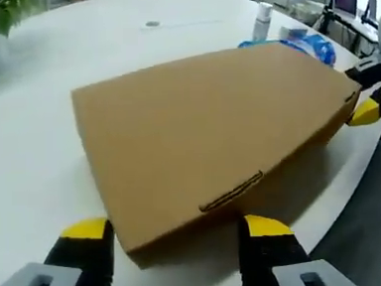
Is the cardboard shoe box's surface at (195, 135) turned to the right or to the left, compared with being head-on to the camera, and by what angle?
right by 4°
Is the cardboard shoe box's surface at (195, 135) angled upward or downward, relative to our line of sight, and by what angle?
up by 43°
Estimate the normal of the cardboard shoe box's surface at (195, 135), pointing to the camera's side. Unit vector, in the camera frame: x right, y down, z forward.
[0.03, -0.65, -0.76]
